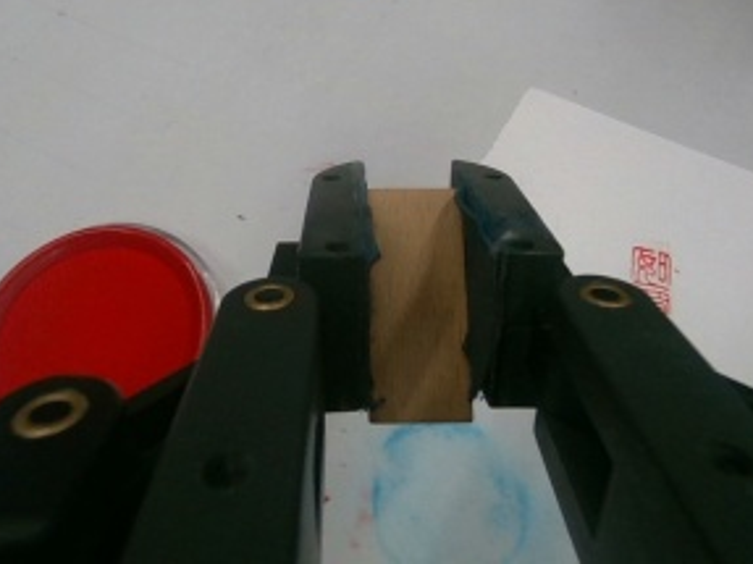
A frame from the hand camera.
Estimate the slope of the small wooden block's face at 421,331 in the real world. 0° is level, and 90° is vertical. 11 deg
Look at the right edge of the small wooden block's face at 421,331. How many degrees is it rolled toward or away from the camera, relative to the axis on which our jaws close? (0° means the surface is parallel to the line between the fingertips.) 3 deg away
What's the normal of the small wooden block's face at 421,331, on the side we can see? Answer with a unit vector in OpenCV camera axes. [0.04, -0.19, -0.98]
